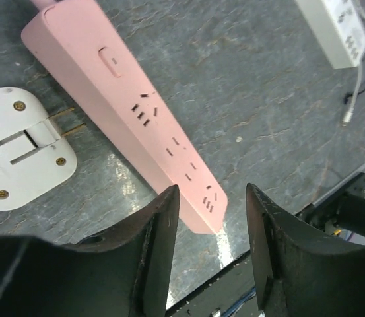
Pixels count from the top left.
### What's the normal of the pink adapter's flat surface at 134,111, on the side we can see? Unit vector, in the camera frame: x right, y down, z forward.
x=0.77, y=-0.13, z=-0.63

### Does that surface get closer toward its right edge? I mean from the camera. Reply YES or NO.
NO

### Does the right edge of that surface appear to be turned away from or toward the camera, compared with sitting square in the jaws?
away from the camera

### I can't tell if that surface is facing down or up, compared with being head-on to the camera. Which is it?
up

